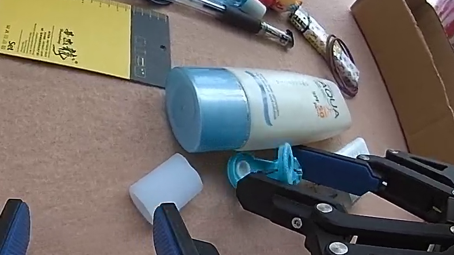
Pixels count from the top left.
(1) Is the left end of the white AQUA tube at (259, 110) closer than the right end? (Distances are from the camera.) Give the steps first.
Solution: Ends: left (165, 107); right (351, 113)
Axis, right to left (right, down, forward): (-0.78, 0.00, -0.63)
Result: yes
